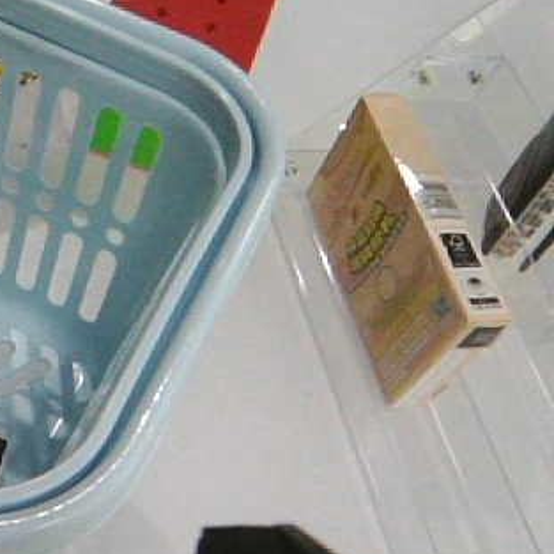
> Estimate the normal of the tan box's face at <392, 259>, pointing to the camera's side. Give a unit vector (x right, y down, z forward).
(-0.90, 0.01, -0.44)
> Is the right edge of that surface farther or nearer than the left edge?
nearer
